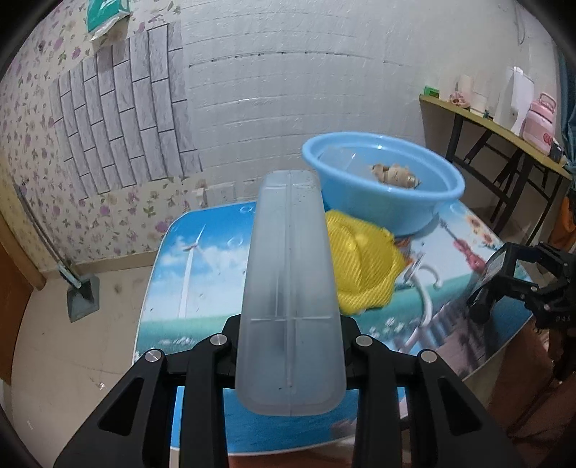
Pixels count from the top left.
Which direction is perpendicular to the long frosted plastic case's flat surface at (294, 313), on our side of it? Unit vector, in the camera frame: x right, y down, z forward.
x=-0.03, y=-0.64, z=-0.77
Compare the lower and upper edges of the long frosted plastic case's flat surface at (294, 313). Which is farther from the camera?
the upper edge
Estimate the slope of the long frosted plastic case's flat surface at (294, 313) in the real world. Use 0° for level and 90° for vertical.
10 degrees
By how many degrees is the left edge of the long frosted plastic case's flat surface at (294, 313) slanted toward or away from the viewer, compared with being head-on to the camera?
0 degrees
